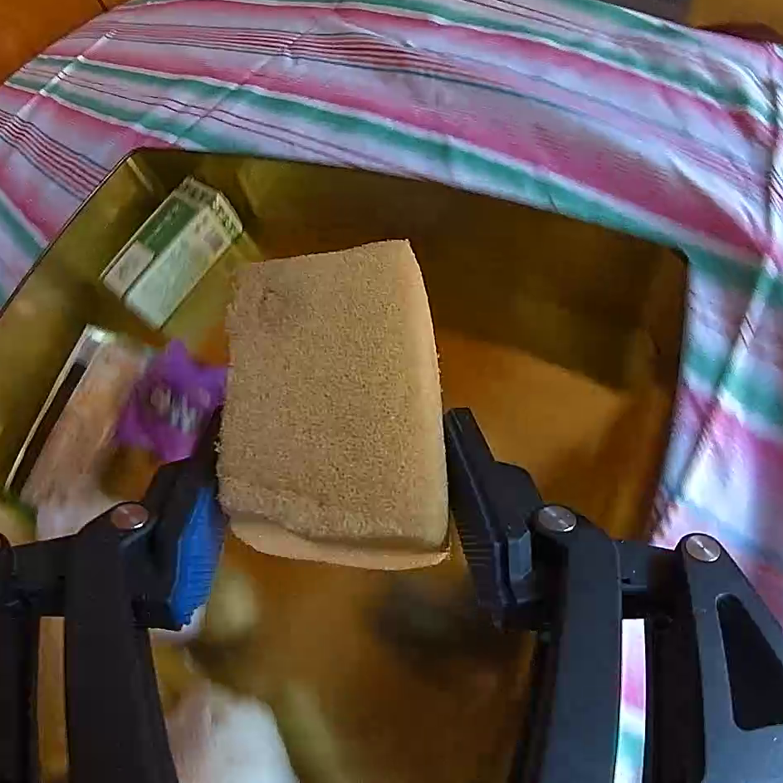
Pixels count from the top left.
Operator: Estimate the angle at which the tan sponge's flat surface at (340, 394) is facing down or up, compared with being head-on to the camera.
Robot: 35 degrees up.
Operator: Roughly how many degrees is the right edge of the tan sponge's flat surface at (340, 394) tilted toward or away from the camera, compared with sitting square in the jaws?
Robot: 11 degrees toward.
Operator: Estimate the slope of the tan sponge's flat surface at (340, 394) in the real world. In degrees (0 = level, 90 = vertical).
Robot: 14 degrees.
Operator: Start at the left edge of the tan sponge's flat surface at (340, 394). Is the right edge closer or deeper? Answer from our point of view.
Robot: Closer.
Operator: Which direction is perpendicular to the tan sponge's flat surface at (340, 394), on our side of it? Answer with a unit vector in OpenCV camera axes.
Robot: x=-0.12, y=-0.56, z=-0.82
